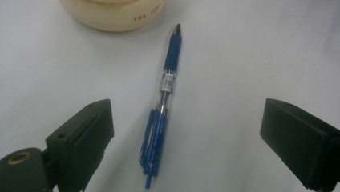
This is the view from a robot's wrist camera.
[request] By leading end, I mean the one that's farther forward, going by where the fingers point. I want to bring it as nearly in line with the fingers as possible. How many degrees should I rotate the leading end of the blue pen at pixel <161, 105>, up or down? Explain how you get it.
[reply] Ends: upper <180, 24>; lower <142, 190>
Axis, lower to upper (right, down, forward): x=0.20, y=-0.93, z=0.32
Fingers: x=0.00, y=-0.30, z=0.95
Result: Turn it down by 53°.
